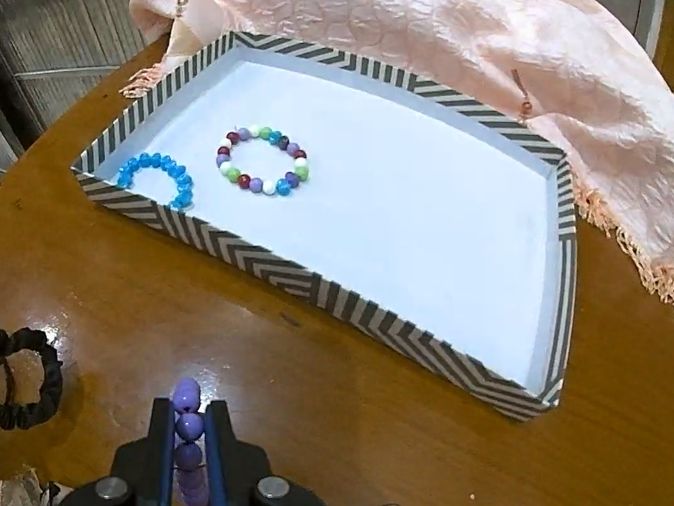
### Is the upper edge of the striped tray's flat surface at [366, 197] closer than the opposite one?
No.

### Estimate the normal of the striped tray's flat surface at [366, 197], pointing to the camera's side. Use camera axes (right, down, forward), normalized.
(0.13, -0.56, -0.82)

